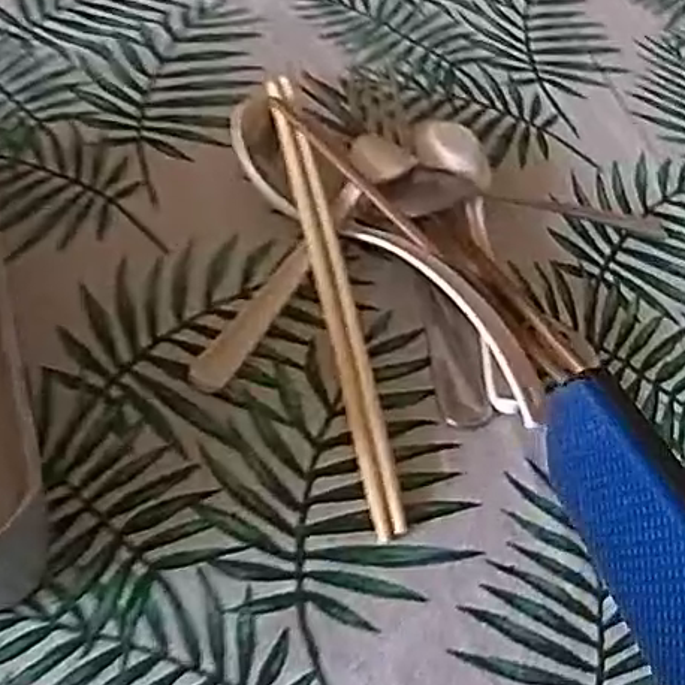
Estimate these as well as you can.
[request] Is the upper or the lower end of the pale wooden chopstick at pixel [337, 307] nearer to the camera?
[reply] lower
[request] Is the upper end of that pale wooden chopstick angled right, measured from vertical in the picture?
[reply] no
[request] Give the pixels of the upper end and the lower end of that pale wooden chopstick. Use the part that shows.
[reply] [276, 76] and [393, 538]
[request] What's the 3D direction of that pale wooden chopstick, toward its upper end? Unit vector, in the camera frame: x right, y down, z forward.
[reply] (-0.23, -0.89, 0.40)
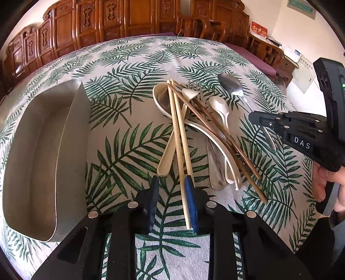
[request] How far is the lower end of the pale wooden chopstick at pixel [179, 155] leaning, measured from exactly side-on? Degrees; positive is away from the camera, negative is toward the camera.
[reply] -21
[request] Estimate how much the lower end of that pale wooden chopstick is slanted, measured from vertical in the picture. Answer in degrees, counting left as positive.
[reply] -7
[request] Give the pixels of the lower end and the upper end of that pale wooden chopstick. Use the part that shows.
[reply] [187, 229] and [169, 80]
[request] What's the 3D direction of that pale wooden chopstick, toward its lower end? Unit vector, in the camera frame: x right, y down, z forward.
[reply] (0.10, 0.92, -0.37)
